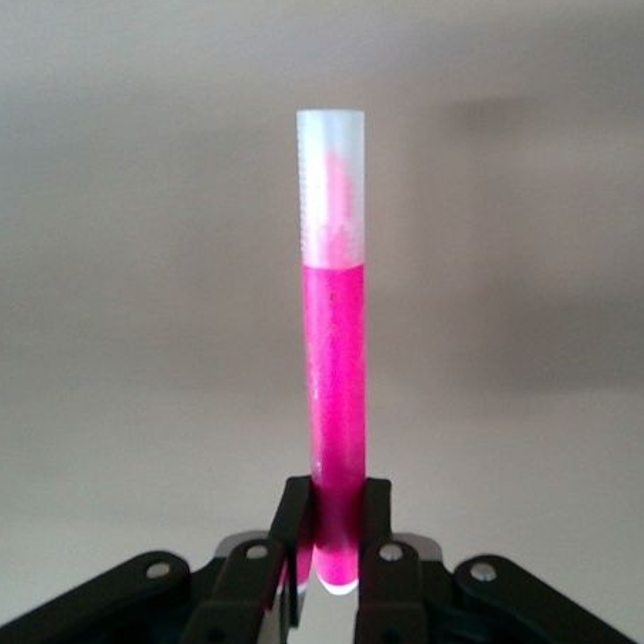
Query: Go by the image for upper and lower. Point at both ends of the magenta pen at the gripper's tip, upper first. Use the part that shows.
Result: (328, 110) and (340, 593)
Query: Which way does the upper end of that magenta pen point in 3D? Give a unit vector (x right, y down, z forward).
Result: (-0.03, -0.96, -0.26)
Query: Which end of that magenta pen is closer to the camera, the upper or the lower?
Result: upper
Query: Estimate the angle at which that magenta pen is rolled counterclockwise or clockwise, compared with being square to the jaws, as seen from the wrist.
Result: 0 degrees
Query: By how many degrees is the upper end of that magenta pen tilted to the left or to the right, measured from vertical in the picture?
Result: left by 1 degree
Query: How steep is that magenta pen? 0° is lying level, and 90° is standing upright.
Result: 16 degrees
